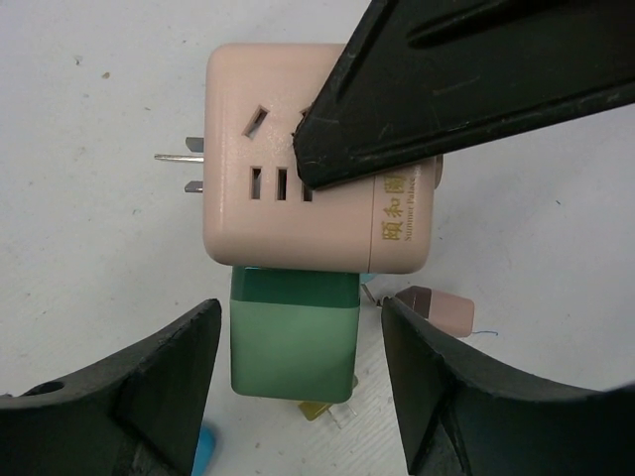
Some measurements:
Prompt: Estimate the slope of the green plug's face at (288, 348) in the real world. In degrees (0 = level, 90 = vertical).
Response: 26°

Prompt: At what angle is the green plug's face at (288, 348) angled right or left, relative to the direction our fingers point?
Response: 4° left

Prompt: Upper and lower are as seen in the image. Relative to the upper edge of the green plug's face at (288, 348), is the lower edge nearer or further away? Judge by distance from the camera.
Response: Further away

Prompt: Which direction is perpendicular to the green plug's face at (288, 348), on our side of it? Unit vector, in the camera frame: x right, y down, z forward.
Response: x=-0.06, y=0.13, z=-0.99

